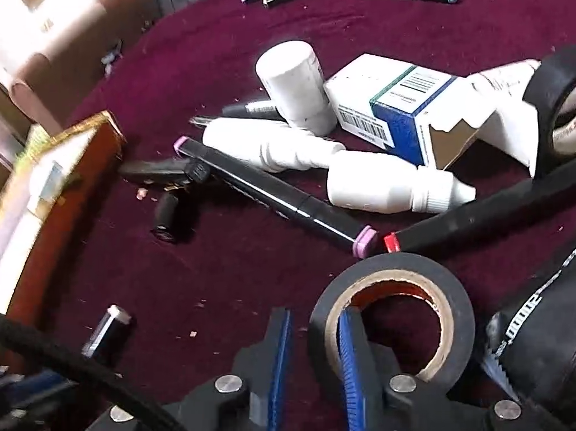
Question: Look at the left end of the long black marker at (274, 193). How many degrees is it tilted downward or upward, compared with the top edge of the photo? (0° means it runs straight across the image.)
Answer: 29° upward.

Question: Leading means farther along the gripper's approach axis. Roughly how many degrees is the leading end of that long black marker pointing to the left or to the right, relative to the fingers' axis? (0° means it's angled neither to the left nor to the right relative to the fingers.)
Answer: 54° to the left.

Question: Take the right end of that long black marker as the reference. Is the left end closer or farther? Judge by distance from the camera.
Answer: Farther.

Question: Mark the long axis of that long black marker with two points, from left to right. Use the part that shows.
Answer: (176, 141) and (372, 248)

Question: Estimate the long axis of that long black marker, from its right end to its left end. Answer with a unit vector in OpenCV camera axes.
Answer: x=-0.74, y=-0.42, z=0.53

